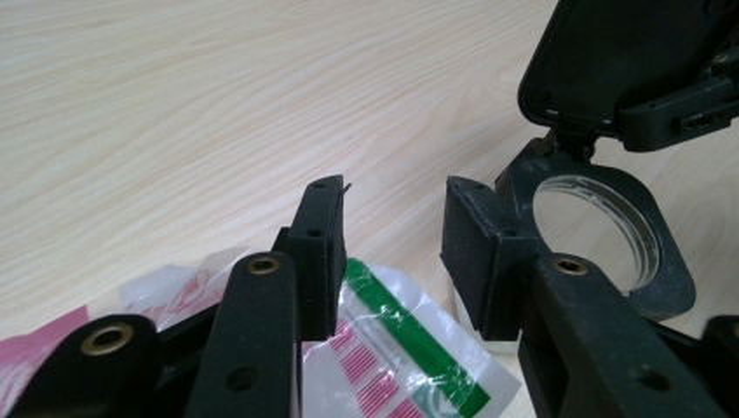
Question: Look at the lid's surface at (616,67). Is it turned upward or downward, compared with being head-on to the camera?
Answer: Down.

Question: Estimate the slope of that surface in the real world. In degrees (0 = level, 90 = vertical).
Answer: 75 degrees.

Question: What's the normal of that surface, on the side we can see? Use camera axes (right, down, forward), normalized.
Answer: (-0.02, 0.66, -0.75)

